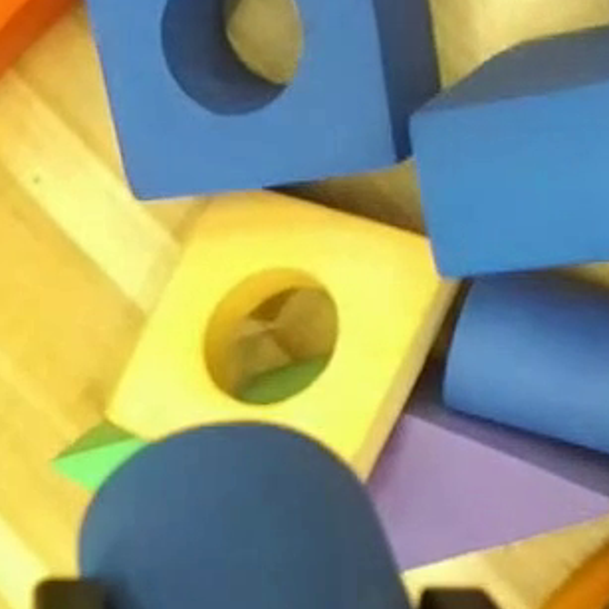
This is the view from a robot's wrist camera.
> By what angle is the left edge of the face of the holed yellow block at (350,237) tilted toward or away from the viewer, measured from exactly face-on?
23 degrees away
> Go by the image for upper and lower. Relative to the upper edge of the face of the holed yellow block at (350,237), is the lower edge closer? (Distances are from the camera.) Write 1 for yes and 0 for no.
1
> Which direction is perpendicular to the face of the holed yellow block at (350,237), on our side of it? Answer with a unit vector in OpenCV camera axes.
(-0.40, -0.29, -0.87)
